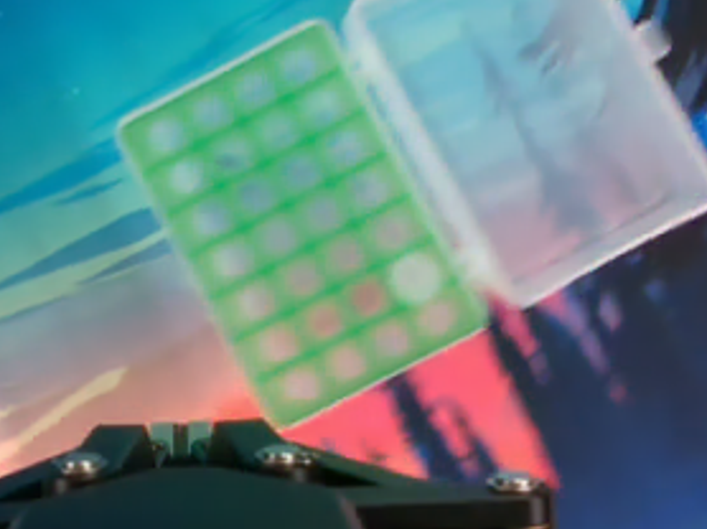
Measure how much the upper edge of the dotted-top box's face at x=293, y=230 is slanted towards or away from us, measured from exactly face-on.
towards by 3 deg
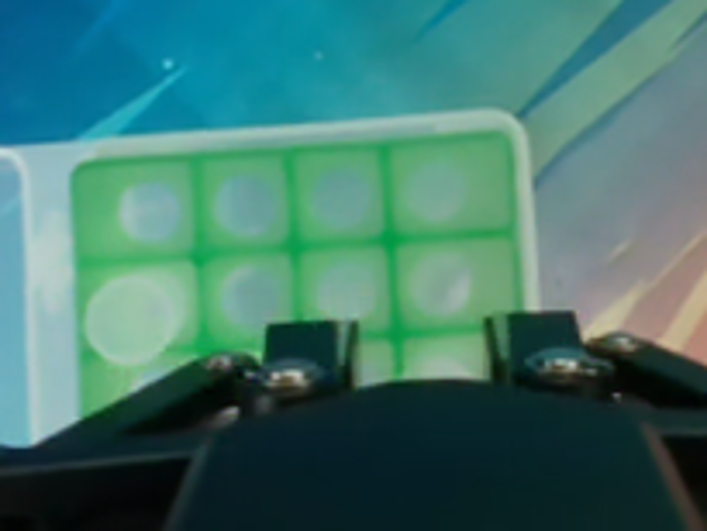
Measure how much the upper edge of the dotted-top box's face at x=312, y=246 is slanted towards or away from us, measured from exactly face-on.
towards by 5 deg
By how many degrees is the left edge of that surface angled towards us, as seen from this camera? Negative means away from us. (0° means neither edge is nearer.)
-7
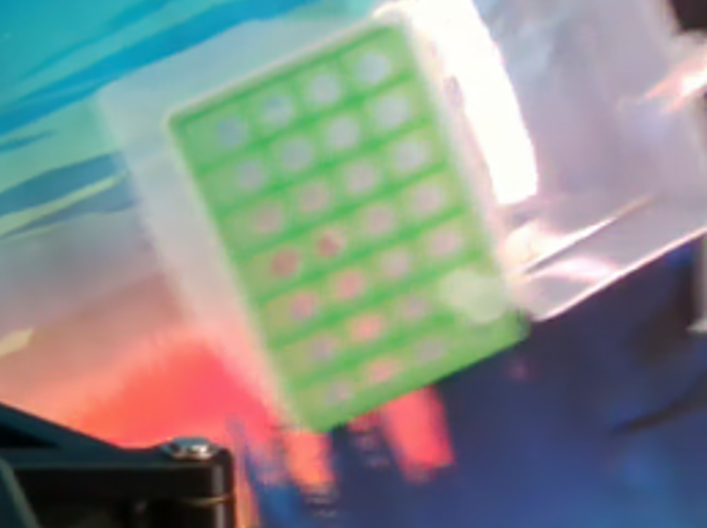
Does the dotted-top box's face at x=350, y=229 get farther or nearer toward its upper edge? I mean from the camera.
nearer
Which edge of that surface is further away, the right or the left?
right
